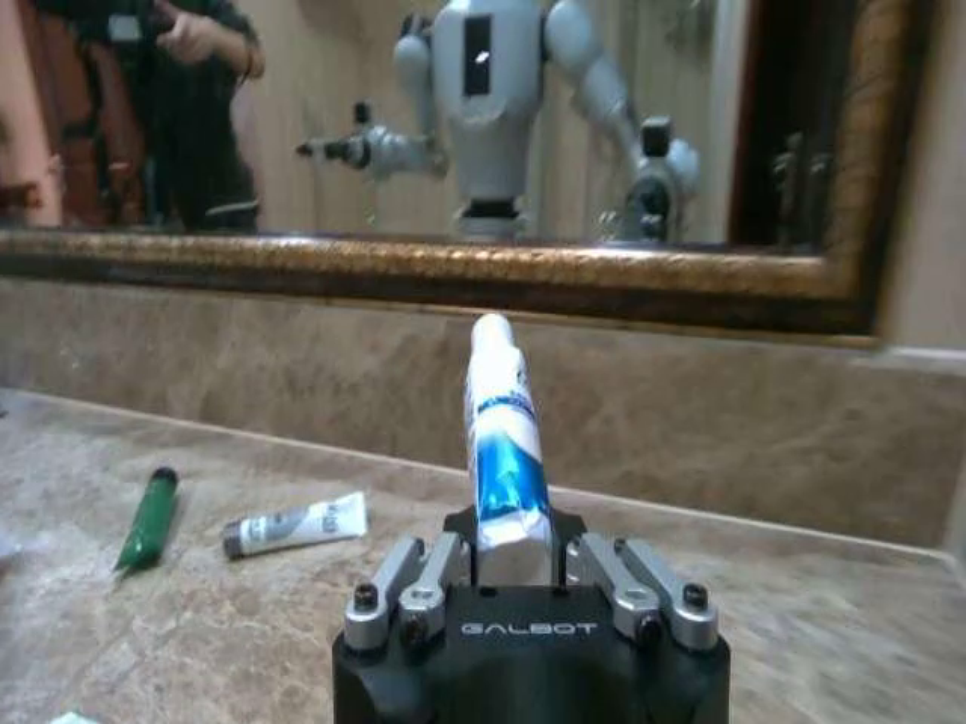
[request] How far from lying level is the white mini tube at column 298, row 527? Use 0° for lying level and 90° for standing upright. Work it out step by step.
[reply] Ends: left column 222, row 540; right column 366, row 515
Axis, right to left (right, down, forward): [-0.94, 0.06, -0.32]
Up: [-0.30, 0.32, -0.90]
Result: 37 degrees
